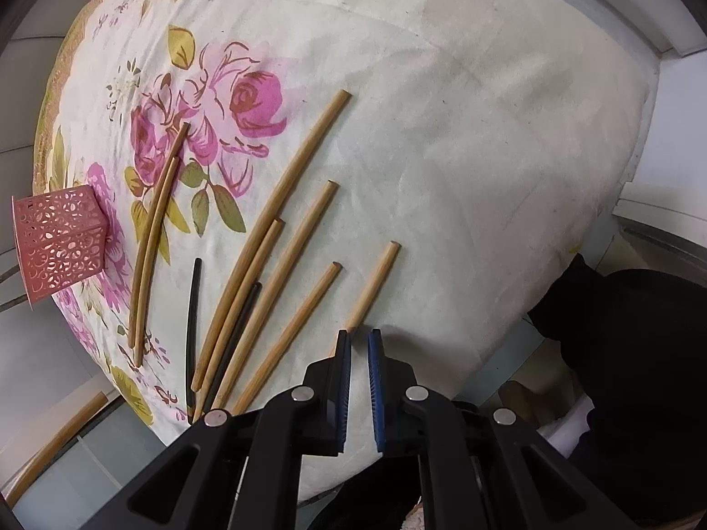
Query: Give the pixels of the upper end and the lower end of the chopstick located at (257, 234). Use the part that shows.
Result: (346, 91) and (193, 389)
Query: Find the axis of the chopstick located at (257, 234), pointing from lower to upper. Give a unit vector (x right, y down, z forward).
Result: [0.56, -0.73, -0.39]
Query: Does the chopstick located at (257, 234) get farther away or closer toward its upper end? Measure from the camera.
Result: Closer.
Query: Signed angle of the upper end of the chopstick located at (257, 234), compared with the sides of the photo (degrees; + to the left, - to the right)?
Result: -27
